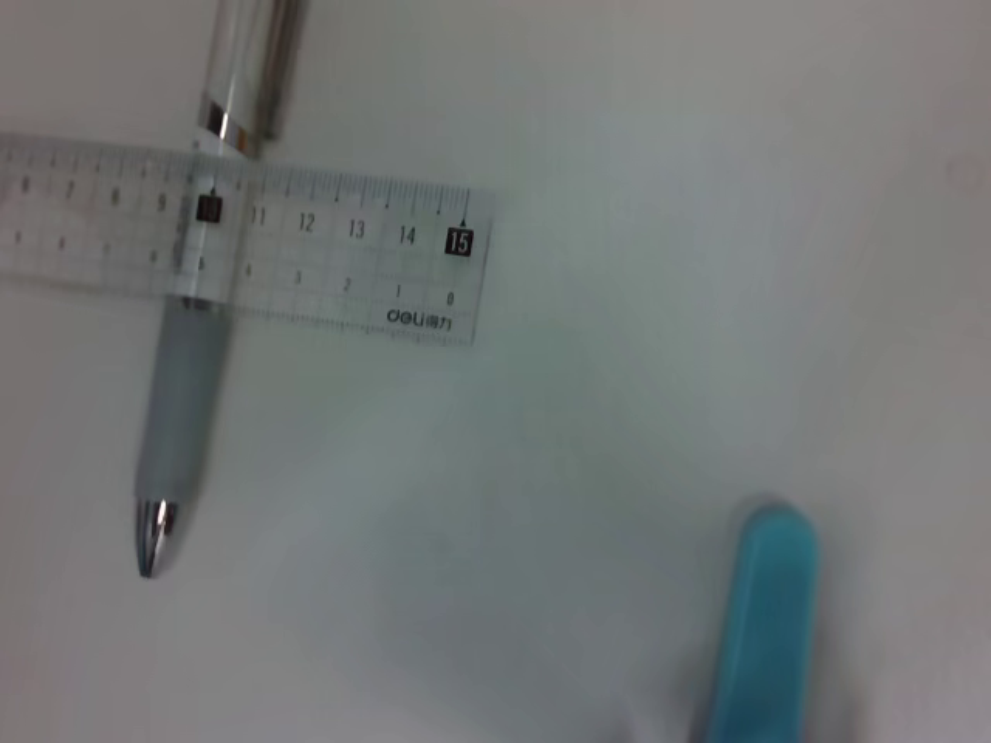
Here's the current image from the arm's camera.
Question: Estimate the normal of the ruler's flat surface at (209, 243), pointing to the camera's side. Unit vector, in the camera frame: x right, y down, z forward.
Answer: [-0.21, -0.04, -0.98]

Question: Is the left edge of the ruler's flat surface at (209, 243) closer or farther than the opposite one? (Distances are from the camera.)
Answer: Farther

